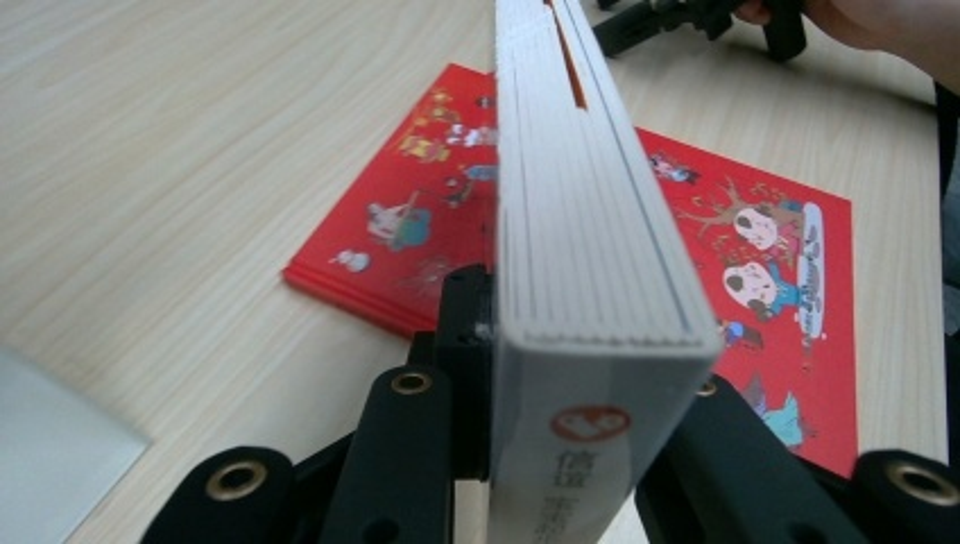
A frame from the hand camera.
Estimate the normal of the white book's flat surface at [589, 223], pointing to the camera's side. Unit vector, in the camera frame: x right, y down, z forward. x=0.01, y=-0.69, z=-0.73
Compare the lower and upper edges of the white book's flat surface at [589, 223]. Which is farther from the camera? the upper edge
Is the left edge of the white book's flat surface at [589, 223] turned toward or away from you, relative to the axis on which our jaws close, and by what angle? 0 deg
